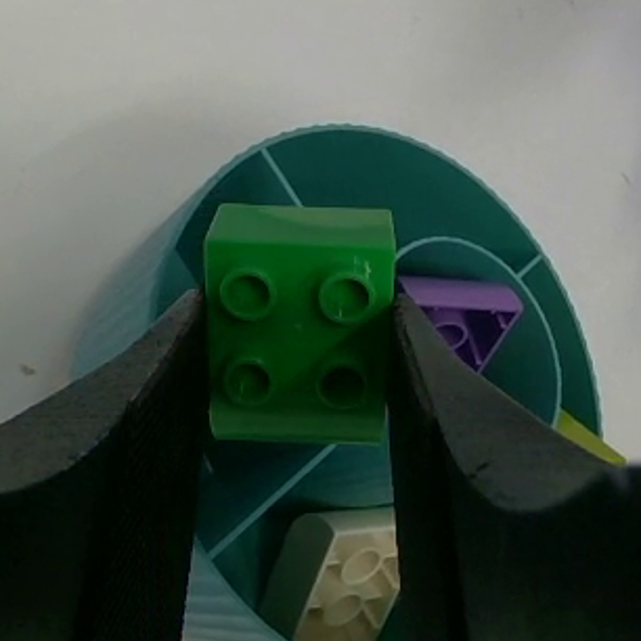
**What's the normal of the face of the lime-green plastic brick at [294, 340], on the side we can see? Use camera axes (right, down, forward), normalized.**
(0.01, 0.32, -0.95)

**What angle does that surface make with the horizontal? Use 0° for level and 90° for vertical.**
46 degrees.

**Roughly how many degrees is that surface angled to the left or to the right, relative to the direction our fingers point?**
To the right by 2 degrees.

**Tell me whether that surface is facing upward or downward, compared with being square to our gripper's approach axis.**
Upward.

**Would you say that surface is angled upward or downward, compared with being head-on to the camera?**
Downward.

